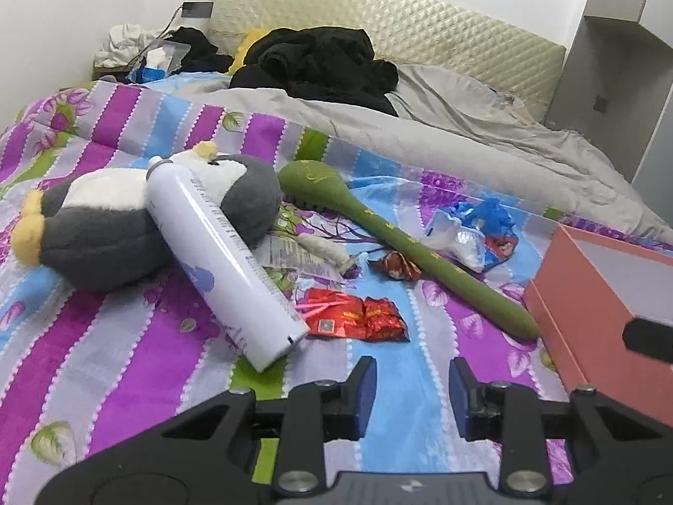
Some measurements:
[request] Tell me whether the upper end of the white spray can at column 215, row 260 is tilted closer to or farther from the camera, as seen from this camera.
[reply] Farther from the camera
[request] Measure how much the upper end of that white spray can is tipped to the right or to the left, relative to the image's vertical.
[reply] To the left by 34°
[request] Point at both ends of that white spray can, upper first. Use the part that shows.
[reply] column 155, row 162 and column 284, row 354
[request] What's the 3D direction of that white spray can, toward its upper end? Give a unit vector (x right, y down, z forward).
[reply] (-0.62, -0.76, 0.19)
